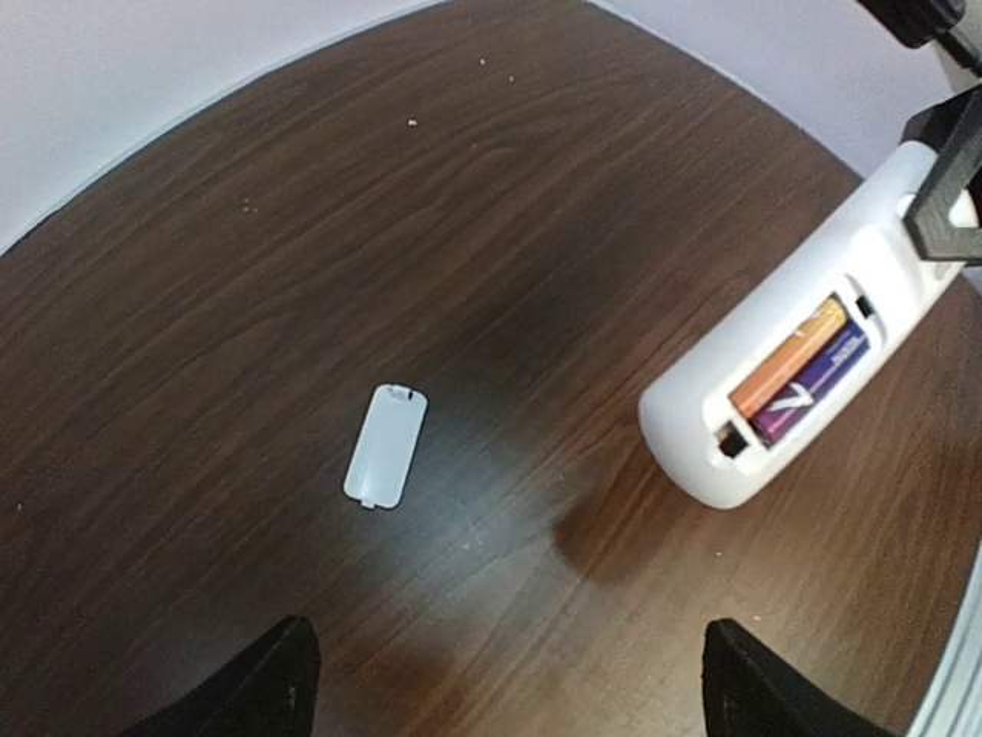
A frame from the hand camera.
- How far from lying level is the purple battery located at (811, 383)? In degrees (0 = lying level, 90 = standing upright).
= 28 degrees
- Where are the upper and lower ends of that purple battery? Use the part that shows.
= (861, 330) and (760, 433)
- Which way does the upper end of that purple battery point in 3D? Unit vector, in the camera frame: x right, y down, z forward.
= [0.74, -0.66, -0.13]
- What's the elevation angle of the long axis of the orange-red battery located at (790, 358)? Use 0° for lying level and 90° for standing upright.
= 28 degrees
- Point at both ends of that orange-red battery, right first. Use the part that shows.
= (841, 305) and (736, 409)
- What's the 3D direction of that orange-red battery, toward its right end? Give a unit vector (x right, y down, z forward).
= [0.74, -0.66, -0.12]
